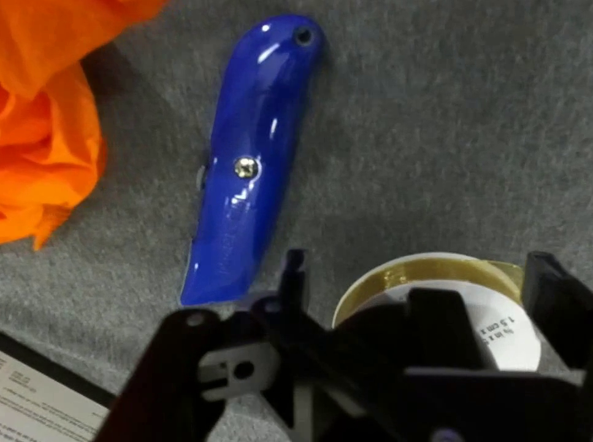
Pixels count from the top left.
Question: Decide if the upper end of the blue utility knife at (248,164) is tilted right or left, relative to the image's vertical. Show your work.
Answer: Ends: upper (280,9); lower (218,311)
Result: Right.

